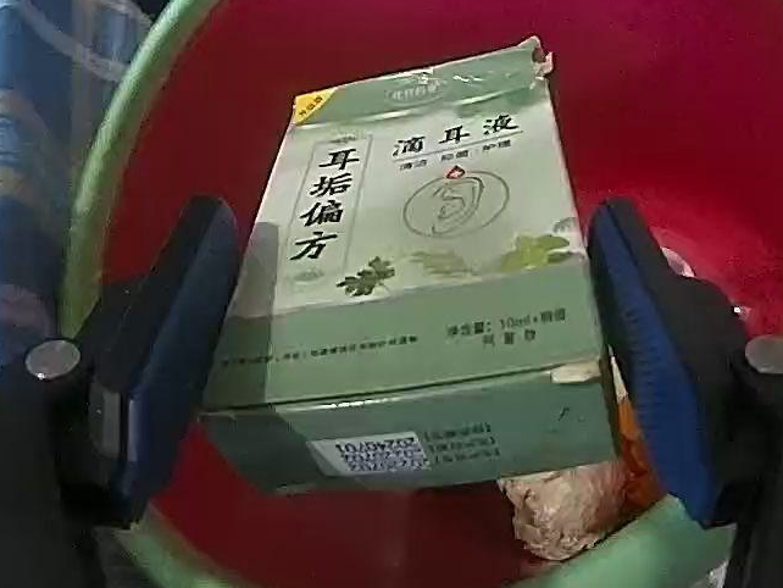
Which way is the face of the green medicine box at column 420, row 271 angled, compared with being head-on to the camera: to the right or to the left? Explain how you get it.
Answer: Normal (right, down, forward): x=-0.27, y=-0.65, z=-0.71
Result: left
